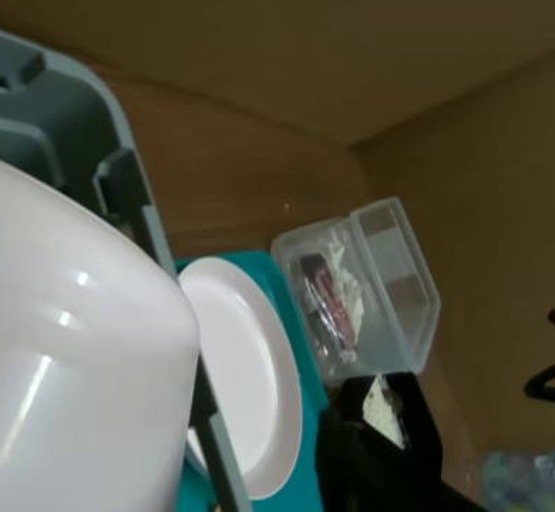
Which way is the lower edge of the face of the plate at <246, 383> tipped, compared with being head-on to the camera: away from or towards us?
Towards
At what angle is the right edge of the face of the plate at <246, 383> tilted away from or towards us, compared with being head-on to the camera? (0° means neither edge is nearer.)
Away by 56°
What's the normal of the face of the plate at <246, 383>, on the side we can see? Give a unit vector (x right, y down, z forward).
(0.84, -0.36, -0.41)
